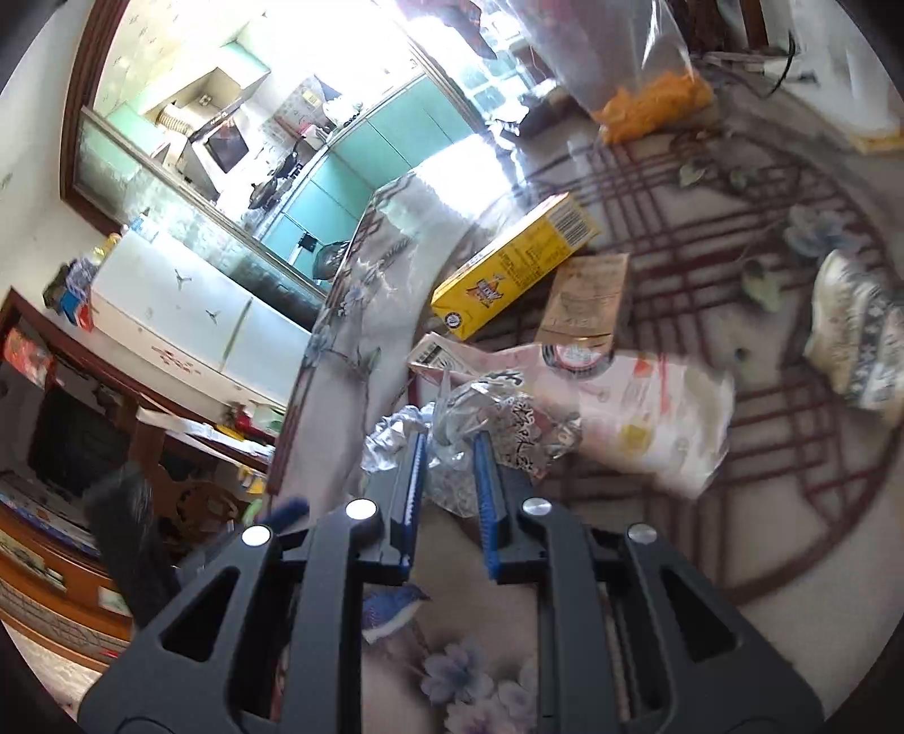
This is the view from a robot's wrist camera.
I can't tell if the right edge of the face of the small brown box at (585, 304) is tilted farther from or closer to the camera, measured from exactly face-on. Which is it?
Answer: Closer to the camera.
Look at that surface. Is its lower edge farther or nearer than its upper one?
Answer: Nearer.
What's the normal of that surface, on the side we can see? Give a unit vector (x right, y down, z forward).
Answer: [-0.60, -0.44, -0.67]
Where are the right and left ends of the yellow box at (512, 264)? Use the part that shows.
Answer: (581, 207) and (443, 322)
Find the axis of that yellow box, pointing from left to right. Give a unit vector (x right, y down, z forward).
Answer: [0.75, -0.61, -0.26]
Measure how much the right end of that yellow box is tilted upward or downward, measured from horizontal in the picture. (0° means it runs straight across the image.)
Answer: 40 deg upward.
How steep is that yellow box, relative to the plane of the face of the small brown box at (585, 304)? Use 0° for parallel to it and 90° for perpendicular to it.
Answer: 0 deg.
